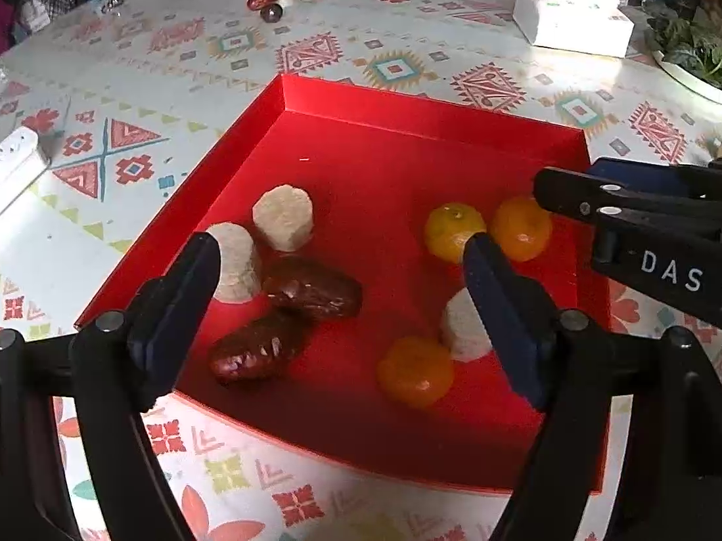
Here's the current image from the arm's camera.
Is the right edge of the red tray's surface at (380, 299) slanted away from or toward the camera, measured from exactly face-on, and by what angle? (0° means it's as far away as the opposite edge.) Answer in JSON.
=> {"direction": "away", "degrees": 4}
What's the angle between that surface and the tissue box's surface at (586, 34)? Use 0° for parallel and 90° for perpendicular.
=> 87°.
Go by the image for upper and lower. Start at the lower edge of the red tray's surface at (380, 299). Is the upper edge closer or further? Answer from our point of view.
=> Further.
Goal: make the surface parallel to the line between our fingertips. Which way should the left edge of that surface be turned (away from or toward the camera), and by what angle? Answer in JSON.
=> {"turn": "toward", "degrees": 1}
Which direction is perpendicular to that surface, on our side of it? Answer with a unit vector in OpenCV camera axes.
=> [0.03, -0.53, -0.85]
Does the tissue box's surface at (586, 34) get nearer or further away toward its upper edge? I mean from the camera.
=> Nearer.
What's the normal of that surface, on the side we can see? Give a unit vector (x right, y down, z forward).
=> [-0.04, 0.82, -0.58]
